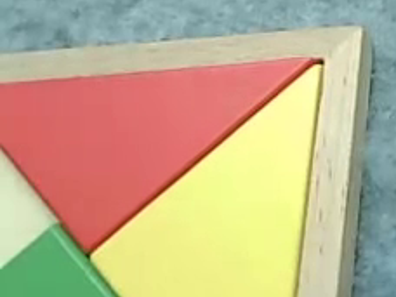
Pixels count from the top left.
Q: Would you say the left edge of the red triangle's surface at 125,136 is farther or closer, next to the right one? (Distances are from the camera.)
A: Farther.
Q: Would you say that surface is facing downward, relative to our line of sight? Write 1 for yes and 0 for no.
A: 0
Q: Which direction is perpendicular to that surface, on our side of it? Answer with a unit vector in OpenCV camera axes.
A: (-0.47, -0.44, -0.76)
